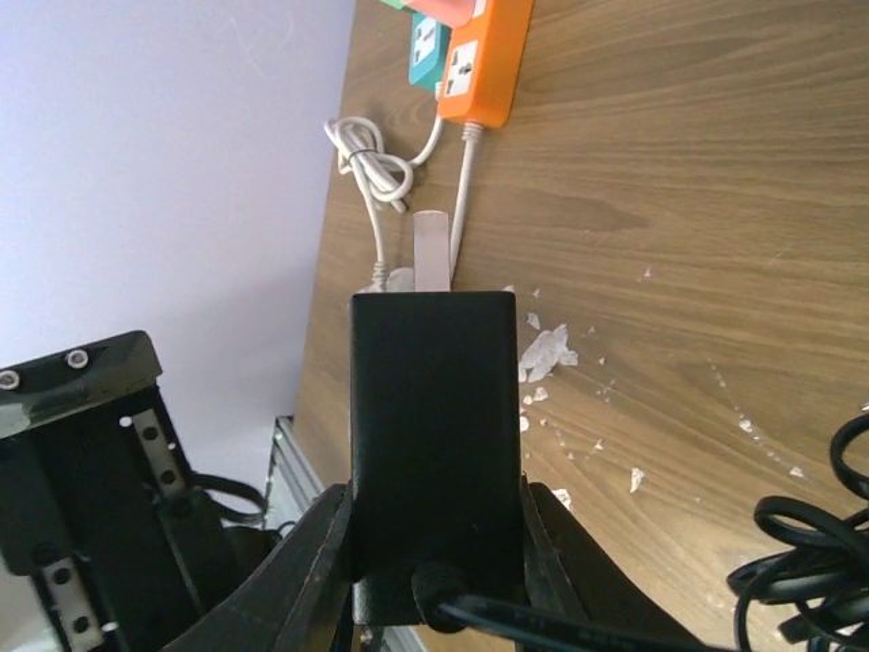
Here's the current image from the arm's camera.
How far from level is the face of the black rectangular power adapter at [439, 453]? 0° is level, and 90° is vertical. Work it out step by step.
Normal (right, down, forward): (0.05, -0.17, -0.98)
Up: (-0.86, -0.08, -0.50)
Result: 63°
